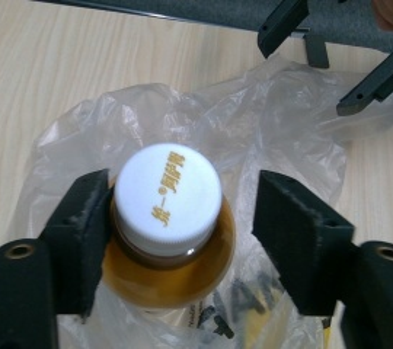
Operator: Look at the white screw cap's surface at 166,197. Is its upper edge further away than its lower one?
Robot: yes
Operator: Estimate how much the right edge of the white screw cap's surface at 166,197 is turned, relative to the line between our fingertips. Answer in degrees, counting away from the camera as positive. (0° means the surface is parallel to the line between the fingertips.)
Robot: 0
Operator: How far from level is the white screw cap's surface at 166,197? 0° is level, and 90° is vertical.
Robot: 2 degrees
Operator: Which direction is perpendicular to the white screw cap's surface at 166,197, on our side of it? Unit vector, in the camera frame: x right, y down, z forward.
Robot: (0.11, -0.38, -0.92)
